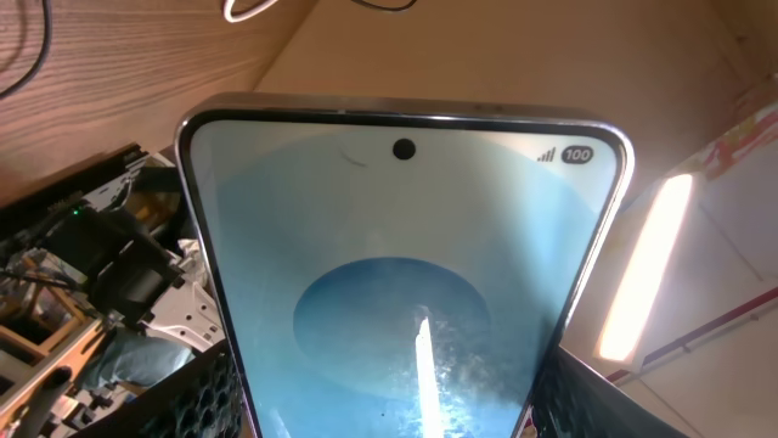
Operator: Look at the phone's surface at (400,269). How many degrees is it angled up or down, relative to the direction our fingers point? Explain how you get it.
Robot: Normal (right, down, forward): (-0.02, 0.47, -0.88)
Fingers: (0.00, -0.44, 0.90)
Result: 2 degrees down
